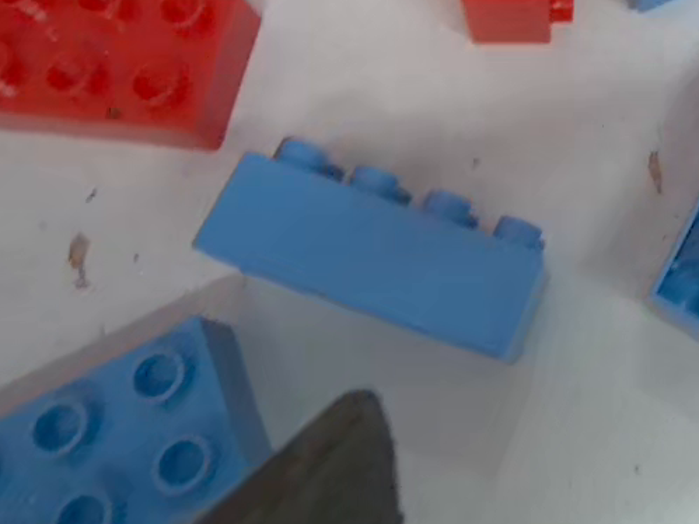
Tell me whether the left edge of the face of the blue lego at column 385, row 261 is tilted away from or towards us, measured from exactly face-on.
away from us
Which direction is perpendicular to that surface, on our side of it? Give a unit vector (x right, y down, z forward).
[-0.23, -0.12, -0.97]
